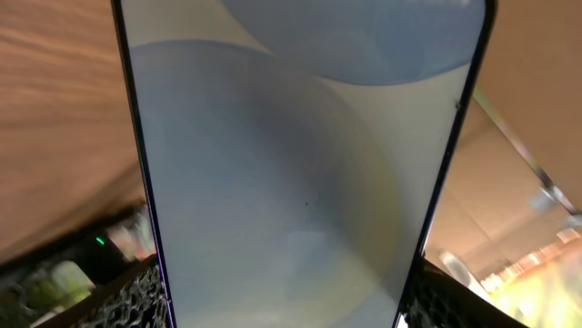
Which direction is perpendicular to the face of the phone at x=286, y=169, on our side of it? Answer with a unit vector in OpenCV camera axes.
[0.00, 0.37, -0.93]
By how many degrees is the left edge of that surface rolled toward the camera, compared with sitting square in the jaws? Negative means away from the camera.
0
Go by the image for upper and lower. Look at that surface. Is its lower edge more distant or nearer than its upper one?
More distant
